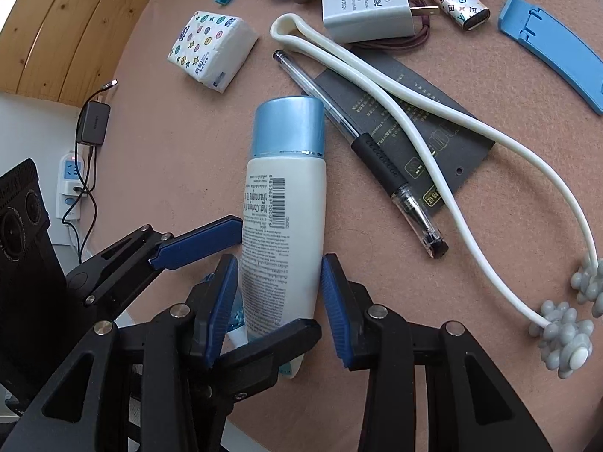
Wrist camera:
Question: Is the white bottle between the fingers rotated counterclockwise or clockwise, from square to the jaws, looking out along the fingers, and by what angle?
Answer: 2° clockwise

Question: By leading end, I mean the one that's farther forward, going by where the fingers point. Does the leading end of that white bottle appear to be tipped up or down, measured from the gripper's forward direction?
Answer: Up

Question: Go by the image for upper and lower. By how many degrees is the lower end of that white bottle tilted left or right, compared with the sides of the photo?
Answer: 2° left

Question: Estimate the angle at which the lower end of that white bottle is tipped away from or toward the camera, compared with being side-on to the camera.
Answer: 7° away

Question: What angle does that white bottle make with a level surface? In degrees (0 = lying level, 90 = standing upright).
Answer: 3°

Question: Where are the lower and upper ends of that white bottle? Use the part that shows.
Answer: 277,345 and 287,94

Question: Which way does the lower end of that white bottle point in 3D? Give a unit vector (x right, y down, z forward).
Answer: [-0.04, 0.99, 0.11]

